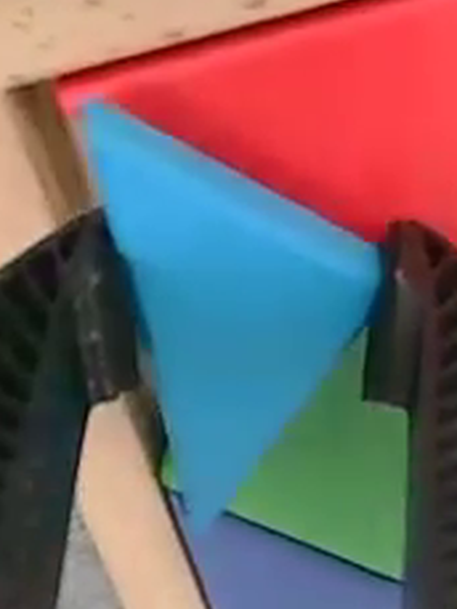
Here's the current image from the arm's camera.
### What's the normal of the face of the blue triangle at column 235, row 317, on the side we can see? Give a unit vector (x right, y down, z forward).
(-0.07, 0.58, -0.81)

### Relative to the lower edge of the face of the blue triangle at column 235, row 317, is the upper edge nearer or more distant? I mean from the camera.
nearer

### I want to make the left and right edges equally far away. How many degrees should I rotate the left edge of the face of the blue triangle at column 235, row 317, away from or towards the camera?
turn it towards the camera by 5 deg

